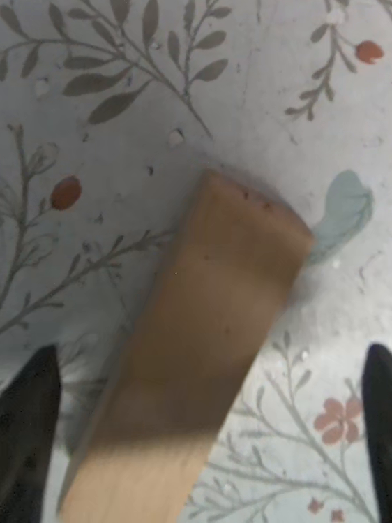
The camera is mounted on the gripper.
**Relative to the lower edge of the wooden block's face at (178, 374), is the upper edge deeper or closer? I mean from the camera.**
Closer

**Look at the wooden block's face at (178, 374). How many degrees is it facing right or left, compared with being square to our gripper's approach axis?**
Right by 5 deg

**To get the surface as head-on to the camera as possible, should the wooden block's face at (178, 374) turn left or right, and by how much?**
Turn it left by 3 deg

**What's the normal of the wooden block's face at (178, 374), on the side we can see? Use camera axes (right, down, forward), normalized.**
[0.06, 0.42, -0.91]

